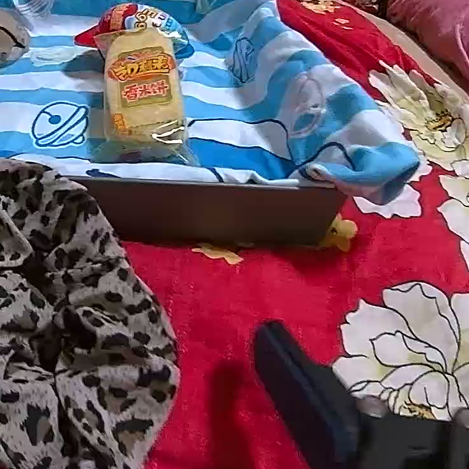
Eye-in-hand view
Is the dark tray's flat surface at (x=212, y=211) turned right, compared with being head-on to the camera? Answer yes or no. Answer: yes
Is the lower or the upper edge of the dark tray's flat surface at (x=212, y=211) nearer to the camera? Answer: upper
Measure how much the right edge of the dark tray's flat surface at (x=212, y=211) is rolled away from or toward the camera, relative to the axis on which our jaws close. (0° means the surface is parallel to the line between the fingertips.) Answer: toward by 4 degrees
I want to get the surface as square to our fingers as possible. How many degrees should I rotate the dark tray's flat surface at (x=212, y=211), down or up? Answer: turn it up by 24 degrees
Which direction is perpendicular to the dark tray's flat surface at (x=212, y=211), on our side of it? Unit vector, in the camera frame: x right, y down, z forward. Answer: [0.19, 0.67, -0.72]
